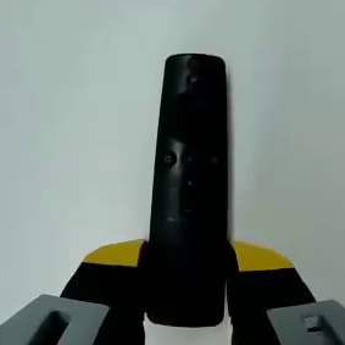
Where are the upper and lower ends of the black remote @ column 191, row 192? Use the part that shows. column 197, row 55 and column 185, row 326
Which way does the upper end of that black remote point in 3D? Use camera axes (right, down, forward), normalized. [0.06, -0.98, 0.21]
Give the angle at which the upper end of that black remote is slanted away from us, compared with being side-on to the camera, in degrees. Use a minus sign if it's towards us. 10
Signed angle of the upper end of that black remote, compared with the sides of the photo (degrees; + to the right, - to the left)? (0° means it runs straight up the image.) 2
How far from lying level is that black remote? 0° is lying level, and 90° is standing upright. 1 degree
